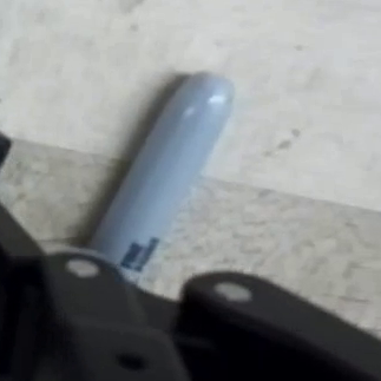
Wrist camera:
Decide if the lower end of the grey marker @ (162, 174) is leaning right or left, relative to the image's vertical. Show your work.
Ends: lower (110, 270); upper (216, 74)
Result: Left.
